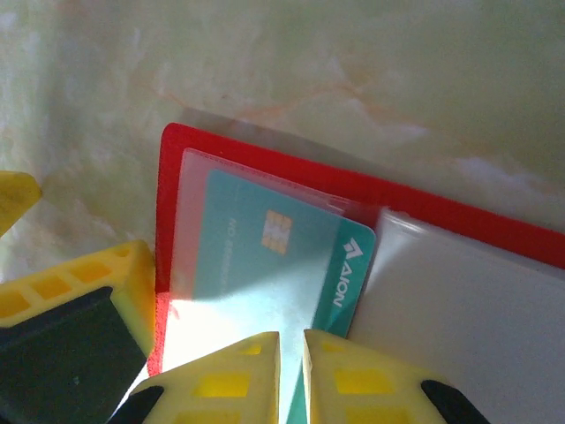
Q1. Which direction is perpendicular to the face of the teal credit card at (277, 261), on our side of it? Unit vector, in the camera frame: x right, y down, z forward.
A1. (-0.55, 0.19, -0.81)

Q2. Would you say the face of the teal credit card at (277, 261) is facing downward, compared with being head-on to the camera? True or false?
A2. true

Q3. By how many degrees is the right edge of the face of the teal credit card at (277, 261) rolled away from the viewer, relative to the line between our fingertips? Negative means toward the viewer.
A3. -33

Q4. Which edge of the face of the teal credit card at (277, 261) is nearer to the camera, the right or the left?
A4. right

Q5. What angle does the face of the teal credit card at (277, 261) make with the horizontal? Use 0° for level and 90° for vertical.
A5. 2 degrees

